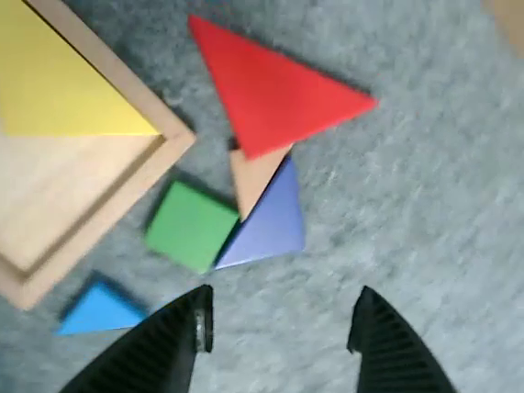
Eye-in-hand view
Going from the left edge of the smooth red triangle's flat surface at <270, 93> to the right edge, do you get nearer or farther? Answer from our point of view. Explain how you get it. Normal (right, down, forward): (0.20, -0.03, -0.98)
Result: farther
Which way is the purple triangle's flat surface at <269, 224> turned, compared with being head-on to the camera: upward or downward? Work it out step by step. Normal (right, down, forward): (0.17, 0.22, -0.96)
Result: downward
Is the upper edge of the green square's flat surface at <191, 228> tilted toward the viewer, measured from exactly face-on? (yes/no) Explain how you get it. Normal (right, down, forward): (0.13, 0.18, -0.98)
Result: yes
